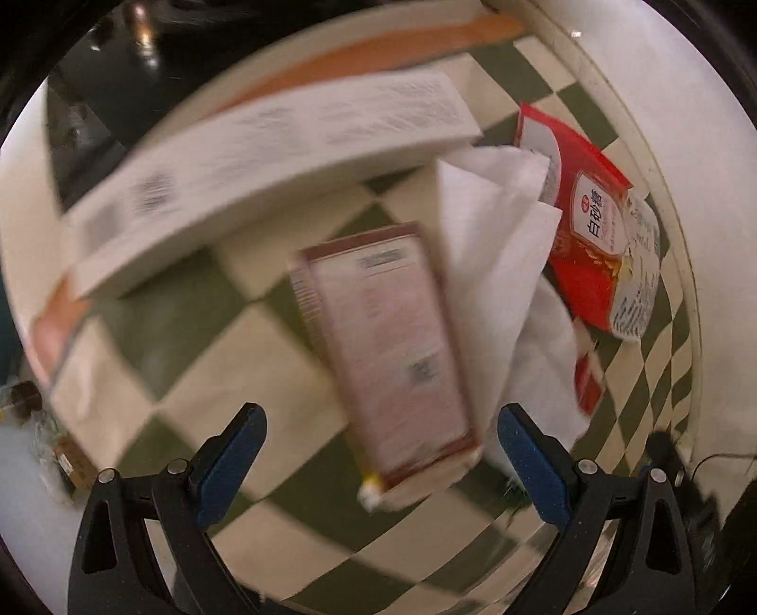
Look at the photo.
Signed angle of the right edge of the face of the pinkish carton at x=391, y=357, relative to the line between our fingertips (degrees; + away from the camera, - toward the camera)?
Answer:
14
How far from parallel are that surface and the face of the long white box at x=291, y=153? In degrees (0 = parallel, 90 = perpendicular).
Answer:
0°
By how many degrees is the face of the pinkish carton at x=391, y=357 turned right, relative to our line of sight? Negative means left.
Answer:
18
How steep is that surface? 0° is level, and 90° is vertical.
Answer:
2°
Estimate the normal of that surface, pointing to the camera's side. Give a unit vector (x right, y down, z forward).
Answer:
(0.25, 0.02, -0.97)
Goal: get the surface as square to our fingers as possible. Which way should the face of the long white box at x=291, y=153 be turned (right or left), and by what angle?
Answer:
turn it 14° left
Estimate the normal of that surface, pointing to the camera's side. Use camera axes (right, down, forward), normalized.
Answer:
(0.25, 0.03, -0.97)
